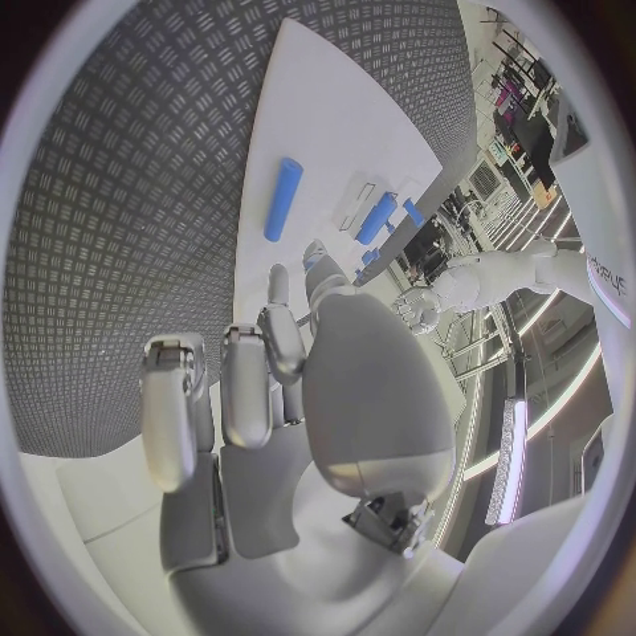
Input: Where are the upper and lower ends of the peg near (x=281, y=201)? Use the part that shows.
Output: (x=294, y=160) and (x=270, y=241)
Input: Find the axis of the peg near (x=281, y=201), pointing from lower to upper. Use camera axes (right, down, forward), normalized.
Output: (0.42, -0.50, -0.76)
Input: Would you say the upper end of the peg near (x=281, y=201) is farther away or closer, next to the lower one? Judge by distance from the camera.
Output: Closer.
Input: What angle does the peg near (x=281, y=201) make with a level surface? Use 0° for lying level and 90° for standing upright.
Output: 2°.
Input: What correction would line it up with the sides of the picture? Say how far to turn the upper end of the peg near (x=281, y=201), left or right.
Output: Turn it left by 16°.
